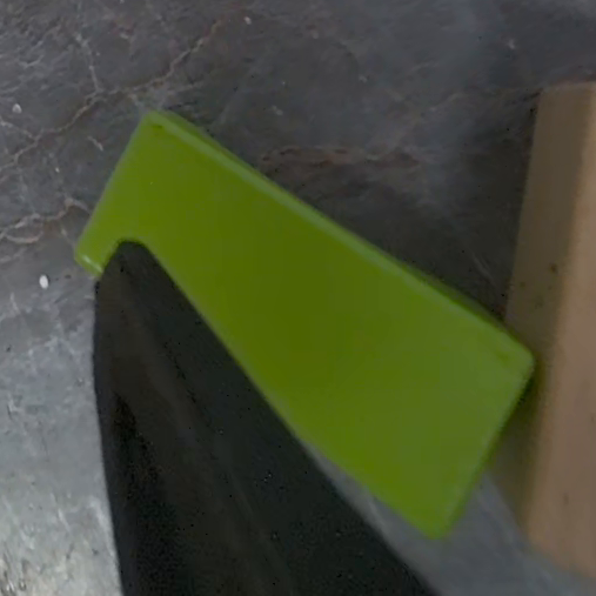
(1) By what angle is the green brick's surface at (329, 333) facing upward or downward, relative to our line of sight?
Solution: 11 deg down
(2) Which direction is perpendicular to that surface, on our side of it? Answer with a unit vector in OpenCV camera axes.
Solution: [0.02, 0.16, -0.99]
